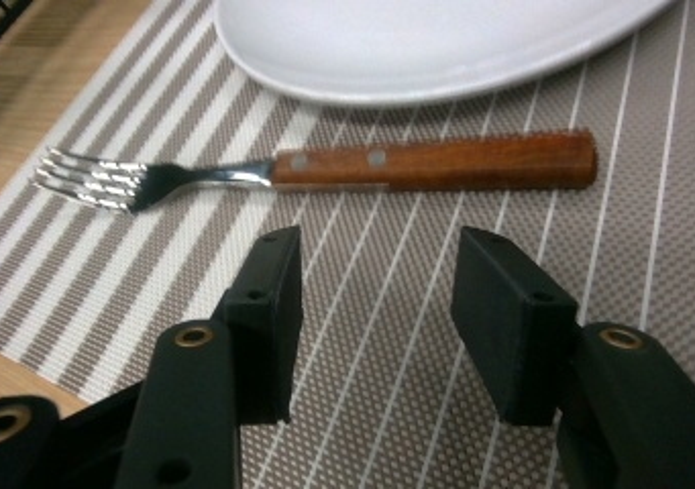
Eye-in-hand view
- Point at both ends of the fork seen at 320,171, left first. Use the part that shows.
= 34,190 and 598,153
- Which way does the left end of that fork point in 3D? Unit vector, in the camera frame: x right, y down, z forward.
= (-0.94, 0.00, 0.35)
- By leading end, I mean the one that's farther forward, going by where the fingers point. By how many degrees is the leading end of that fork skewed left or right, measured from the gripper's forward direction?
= 69 degrees left
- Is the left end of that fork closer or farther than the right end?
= farther
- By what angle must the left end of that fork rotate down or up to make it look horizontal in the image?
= turn it 4 degrees up
